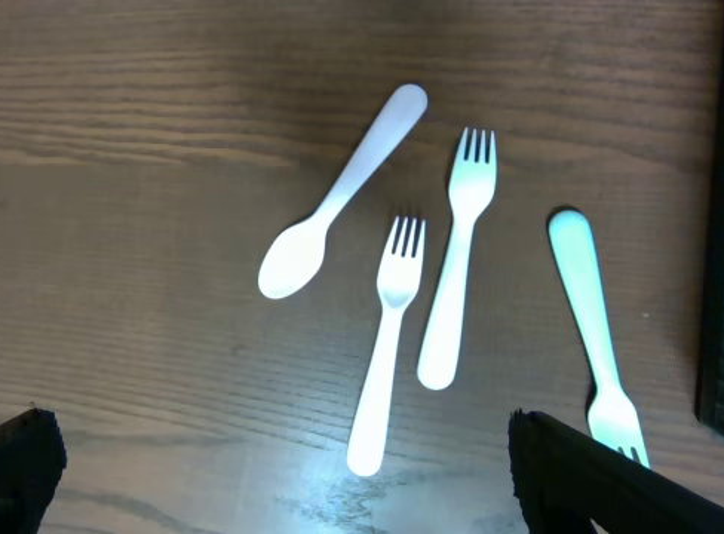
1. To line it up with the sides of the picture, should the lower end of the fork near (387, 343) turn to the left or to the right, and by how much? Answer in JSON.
{"turn": "right", "degrees": 11}
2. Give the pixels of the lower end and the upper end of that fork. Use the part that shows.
(361, 475) and (411, 218)
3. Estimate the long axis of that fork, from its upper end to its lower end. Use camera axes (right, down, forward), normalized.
(-0.19, 0.98, -0.02)
